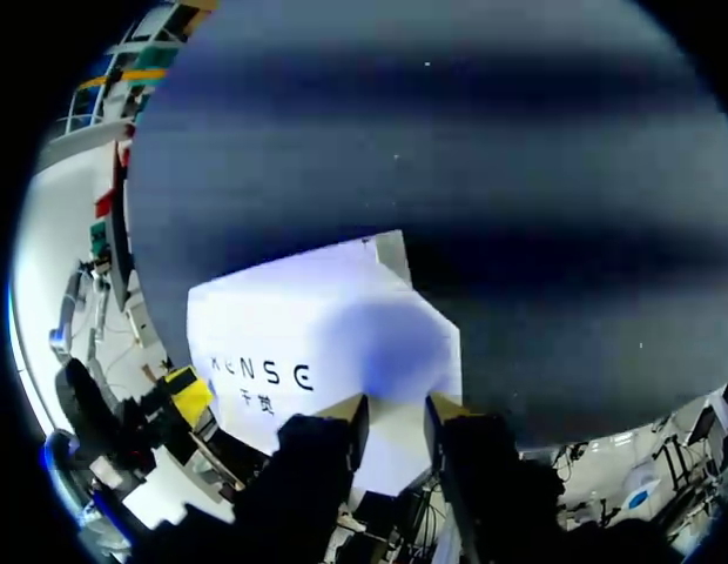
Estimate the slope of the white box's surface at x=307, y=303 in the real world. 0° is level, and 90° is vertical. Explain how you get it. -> Normal (right, down, forward): (-0.43, 0.08, -0.90)
Up: (-0.44, 0.30, -0.85)
Result: 13°
